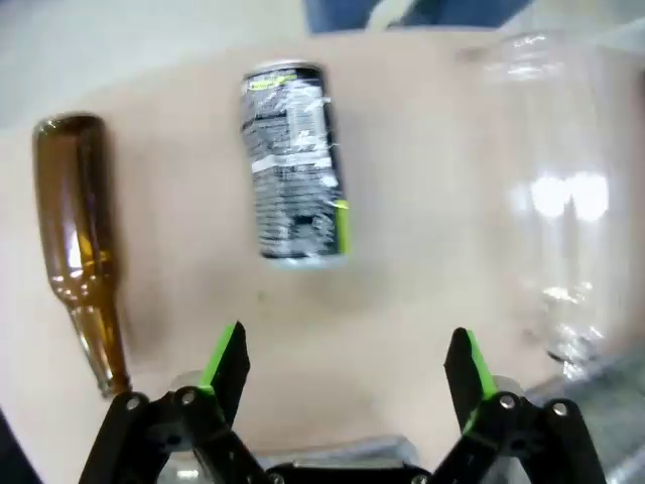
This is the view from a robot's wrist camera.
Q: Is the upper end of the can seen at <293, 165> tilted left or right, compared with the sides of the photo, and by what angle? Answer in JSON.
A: {"direction": "left", "degrees": 7}
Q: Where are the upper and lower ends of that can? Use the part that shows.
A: <280, 61> and <306, 269>
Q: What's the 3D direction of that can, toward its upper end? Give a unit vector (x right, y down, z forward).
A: x=-0.12, y=-0.99, z=-0.11
